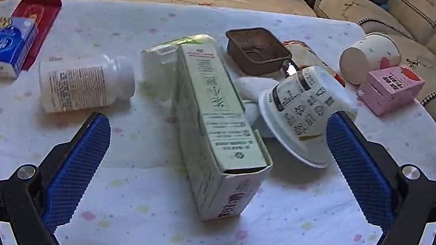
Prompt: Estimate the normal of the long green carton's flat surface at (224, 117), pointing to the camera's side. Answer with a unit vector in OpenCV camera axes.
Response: (0.18, -0.64, -0.75)

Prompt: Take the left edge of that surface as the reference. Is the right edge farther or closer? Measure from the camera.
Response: Farther.

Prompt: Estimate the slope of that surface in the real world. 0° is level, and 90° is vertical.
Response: 2 degrees.

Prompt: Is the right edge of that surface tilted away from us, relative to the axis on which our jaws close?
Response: Yes.

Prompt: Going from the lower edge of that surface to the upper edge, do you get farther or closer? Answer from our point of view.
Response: Farther.

